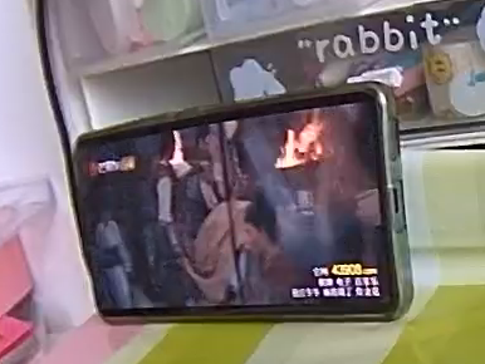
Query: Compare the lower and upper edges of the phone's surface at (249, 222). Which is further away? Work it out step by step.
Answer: Normal (right, down, forward): x=-0.65, y=0.14, z=-0.75
Result: lower
